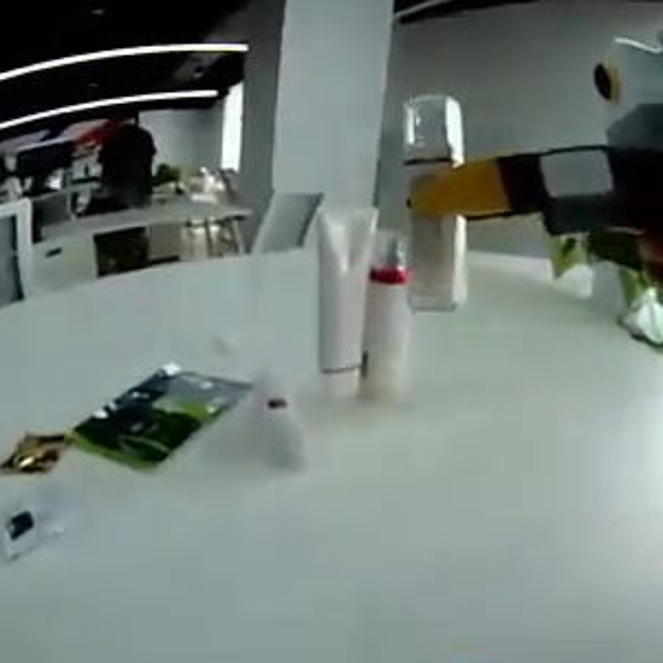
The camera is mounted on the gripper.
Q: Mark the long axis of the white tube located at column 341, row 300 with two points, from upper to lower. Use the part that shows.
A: column 345, row 208 and column 338, row 393
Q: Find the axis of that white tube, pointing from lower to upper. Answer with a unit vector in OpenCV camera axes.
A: x=0.02, y=-0.95, z=-0.32
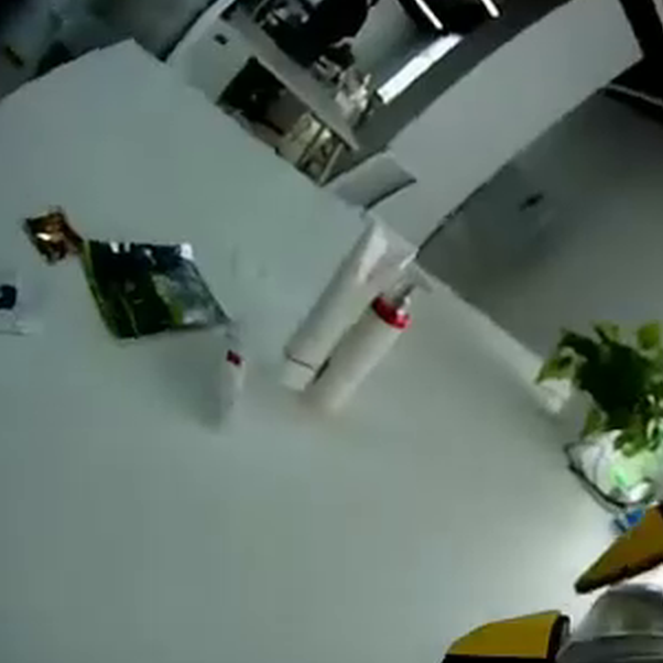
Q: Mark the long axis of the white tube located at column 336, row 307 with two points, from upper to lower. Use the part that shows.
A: column 394, row 233 and column 285, row 385
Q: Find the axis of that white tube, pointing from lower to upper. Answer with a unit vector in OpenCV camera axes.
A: x=0.56, y=-0.74, z=-0.37
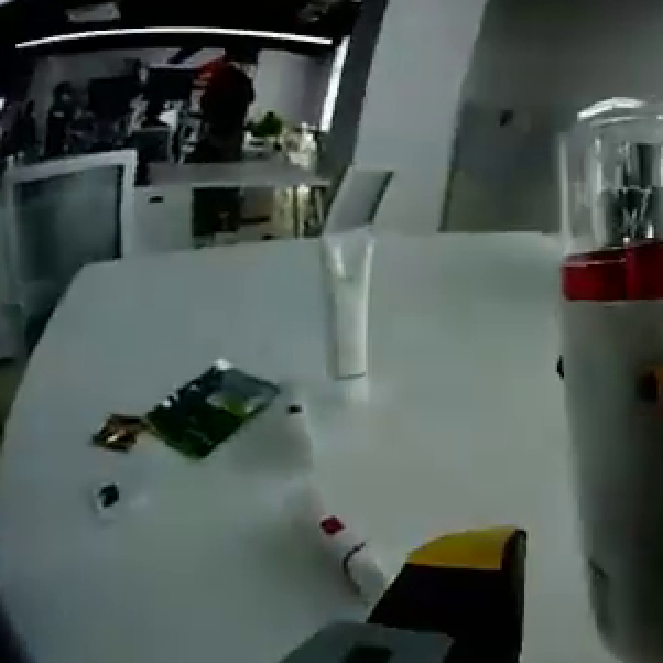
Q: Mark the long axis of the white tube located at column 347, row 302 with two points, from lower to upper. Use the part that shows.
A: column 349, row 377 and column 350, row 226
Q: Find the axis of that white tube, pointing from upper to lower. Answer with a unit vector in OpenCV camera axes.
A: x=0.03, y=0.94, z=0.33
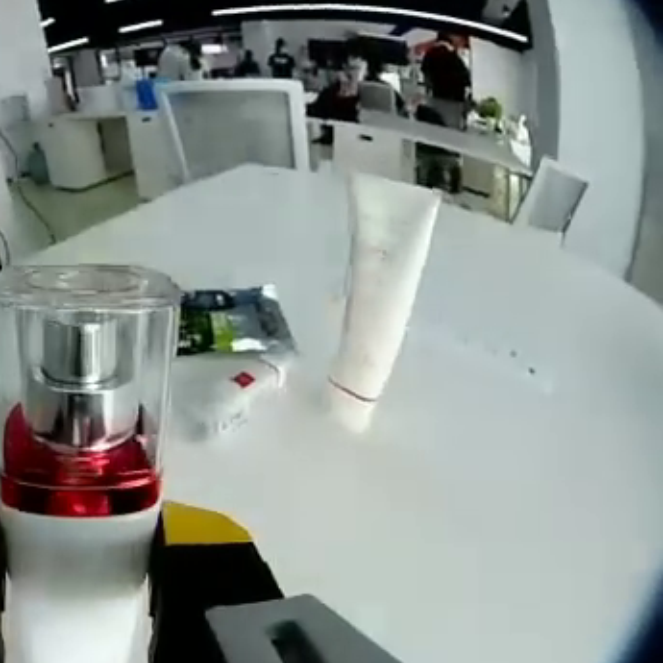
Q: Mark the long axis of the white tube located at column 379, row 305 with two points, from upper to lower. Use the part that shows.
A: column 396, row 179 and column 343, row 427
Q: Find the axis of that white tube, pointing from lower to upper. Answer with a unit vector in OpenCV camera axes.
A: x=0.18, y=-0.84, z=-0.51
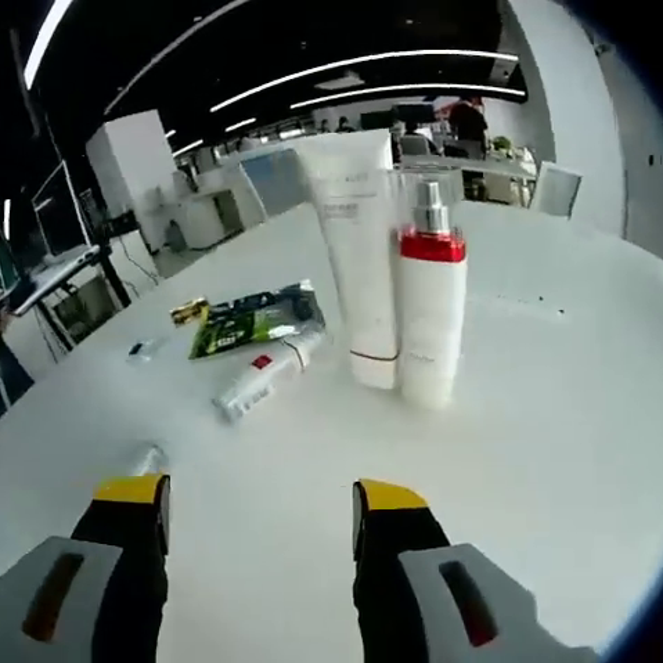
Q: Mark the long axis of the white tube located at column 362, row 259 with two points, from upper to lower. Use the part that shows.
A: column 330, row 133 and column 377, row 388
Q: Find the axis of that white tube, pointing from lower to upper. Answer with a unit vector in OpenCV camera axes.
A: x=-0.17, y=-0.84, z=-0.51
